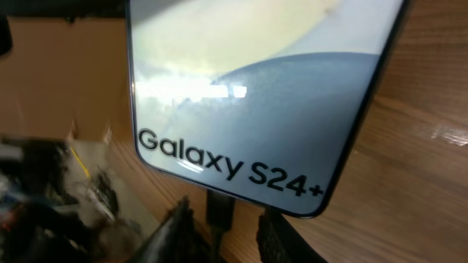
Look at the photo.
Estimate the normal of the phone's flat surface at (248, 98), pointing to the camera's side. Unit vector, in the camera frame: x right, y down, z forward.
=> [-0.29, 0.37, -0.88]
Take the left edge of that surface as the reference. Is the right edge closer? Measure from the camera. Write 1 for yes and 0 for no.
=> 1
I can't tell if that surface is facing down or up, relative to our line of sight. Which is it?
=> down
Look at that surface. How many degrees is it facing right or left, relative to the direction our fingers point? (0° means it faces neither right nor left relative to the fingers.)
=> 17 degrees left
